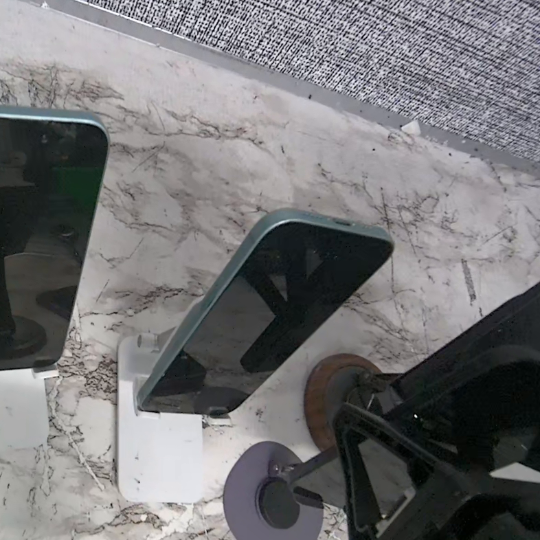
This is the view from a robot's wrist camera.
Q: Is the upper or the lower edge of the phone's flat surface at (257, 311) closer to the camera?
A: Upper
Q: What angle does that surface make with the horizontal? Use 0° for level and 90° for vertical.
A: 65 degrees
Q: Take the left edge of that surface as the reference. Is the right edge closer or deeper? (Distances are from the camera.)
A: Deeper
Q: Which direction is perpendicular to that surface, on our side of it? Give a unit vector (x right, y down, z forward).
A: [0.36, 0.71, -0.61]
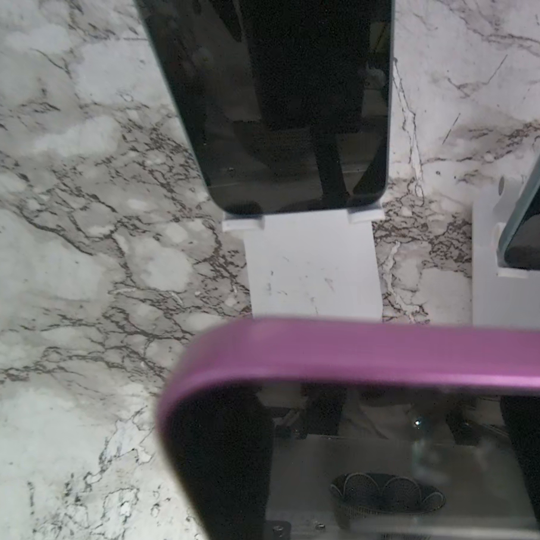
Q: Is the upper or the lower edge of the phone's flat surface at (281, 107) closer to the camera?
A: Upper
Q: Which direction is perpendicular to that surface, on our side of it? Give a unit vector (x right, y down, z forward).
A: [0.02, 0.73, -0.68]
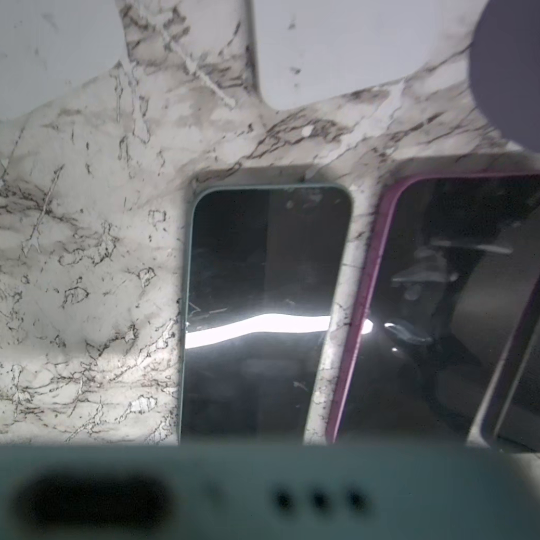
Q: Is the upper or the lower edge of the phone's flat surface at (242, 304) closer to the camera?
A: Upper
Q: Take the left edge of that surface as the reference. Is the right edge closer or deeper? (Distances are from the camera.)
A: Deeper
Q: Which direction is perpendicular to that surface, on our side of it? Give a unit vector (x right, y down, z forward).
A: [0.38, 0.31, -0.87]
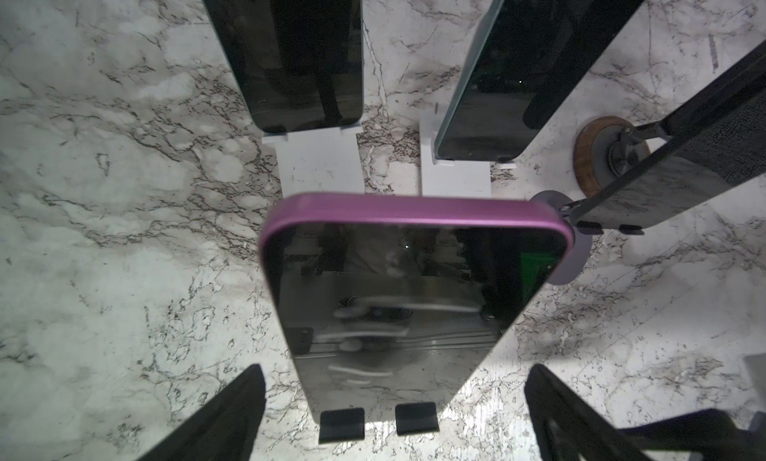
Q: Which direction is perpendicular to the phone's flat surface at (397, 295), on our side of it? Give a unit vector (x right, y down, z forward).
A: [0.07, 0.71, -0.70]
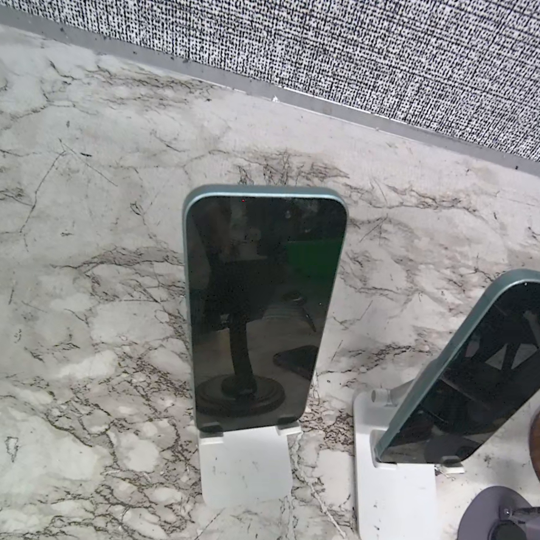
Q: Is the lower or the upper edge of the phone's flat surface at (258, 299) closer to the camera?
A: Upper
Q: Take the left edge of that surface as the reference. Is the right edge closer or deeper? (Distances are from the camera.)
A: Deeper
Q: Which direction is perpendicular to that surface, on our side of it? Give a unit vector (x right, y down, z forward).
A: [0.21, 0.55, -0.81]
